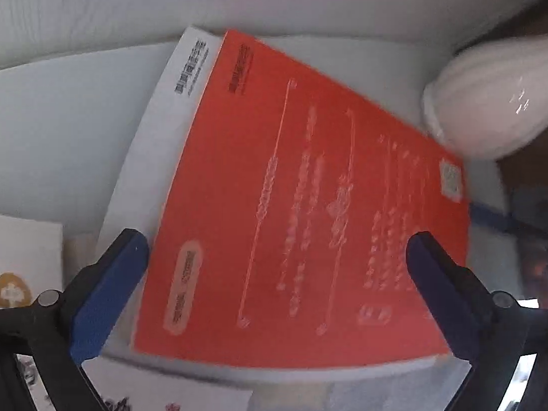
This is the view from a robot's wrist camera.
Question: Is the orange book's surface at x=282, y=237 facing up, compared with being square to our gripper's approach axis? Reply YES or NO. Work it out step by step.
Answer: Normal (right, down, forward): [0.48, -0.16, -0.86]
Fingers: [-0.01, -0.45, 0.89]
Result: YES

